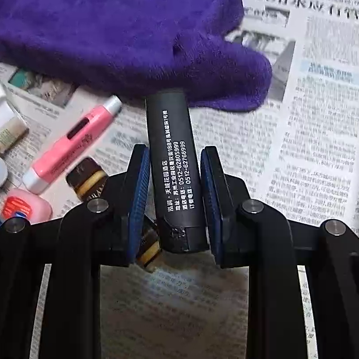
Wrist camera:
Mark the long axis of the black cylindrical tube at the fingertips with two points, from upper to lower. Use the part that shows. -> (163, 90) and (187, 254)
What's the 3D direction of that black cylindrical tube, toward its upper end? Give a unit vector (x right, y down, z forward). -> x=-0.15, y=-0.95, z=0.26
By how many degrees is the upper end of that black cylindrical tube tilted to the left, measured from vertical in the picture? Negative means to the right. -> 9
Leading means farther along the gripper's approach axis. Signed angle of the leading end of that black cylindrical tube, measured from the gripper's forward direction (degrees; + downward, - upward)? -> -40
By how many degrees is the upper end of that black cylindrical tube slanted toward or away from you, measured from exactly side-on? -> away from me by 18°
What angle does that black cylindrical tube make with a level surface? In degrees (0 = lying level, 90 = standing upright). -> 2°
